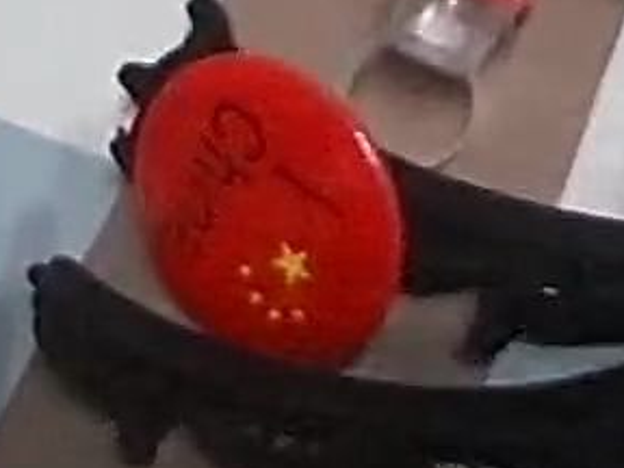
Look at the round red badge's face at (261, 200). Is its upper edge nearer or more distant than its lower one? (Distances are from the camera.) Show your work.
Normal (right, down, forward): (-0.61, 0.22, -0.76)
Result: nearer

